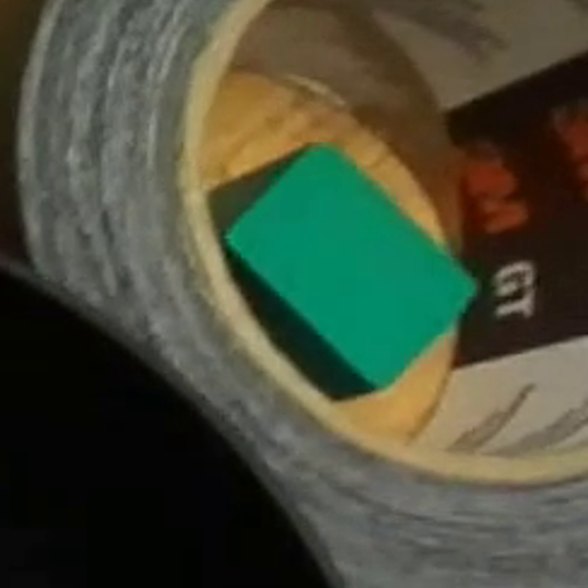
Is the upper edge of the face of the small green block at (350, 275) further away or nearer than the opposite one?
Further away.
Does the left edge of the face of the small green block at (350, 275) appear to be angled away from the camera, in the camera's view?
No.
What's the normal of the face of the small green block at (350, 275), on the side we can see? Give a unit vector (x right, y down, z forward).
(0.59, -0.21, -0.78)
